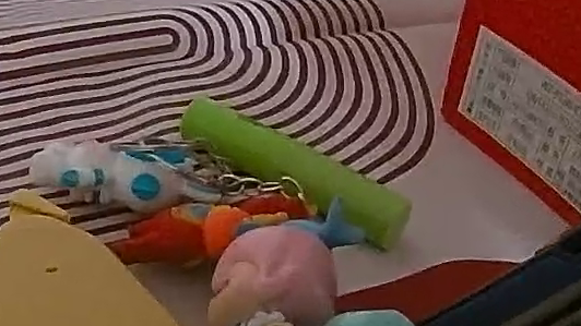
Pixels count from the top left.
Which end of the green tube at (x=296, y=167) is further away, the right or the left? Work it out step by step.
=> Ends: left (x=183, y=115); right (x=407, y=221)
Axis, right to left (right, down, forward): [-0.85, -0.39, 0.36]
Result: left
